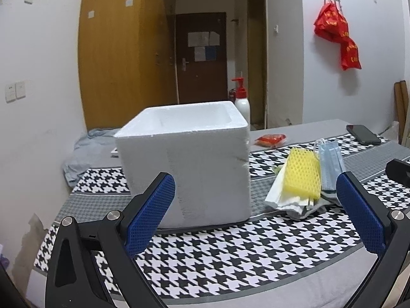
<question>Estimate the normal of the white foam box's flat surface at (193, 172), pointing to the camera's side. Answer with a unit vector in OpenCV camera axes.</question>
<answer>[0.02, 0.43, -0.90]</answer>
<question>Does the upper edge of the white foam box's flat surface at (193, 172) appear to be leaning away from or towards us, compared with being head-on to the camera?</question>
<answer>Towards us.</answer>
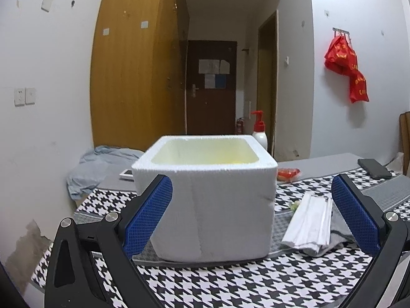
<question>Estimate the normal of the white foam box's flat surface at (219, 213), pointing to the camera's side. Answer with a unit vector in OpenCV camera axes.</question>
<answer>[-0.03, 0.31, -0.95]</answer>
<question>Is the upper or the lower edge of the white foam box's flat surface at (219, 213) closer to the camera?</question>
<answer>The upper edge.</answer>
